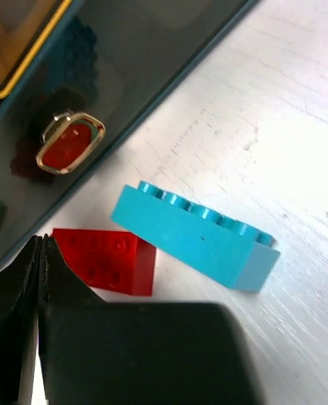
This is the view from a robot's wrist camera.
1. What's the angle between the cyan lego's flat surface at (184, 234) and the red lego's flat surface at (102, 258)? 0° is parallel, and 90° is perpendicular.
4 deg.
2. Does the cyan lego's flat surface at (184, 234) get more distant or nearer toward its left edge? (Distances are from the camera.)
More distant.
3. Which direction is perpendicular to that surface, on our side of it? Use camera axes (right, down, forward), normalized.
[-0.47, -0.23, -0.85]
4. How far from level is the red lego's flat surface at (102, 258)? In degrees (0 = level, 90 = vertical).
3 deg.
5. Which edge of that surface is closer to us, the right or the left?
Right.
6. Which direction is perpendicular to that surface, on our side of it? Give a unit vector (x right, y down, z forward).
[-0.49, -0.16, -0.86]
